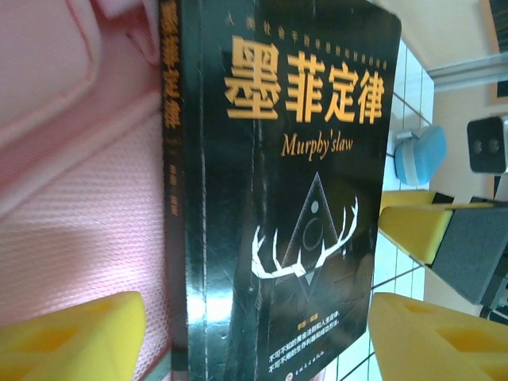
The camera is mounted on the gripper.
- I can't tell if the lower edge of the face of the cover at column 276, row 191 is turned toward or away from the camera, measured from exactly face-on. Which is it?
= Away
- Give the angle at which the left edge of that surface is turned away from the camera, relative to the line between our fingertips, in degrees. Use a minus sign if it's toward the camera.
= -42
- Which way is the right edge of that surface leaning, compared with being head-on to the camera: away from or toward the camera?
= Away
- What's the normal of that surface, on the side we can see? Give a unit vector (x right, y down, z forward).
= [0.67, 0.17, -0.73]
